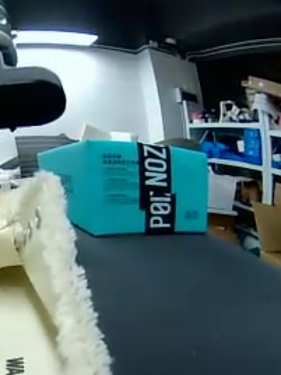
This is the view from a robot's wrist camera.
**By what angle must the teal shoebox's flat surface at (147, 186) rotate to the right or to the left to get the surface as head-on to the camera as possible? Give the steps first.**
Normal (right, down, forward): [0.50, 0.08, -0.86]
Result: turn it 32° left

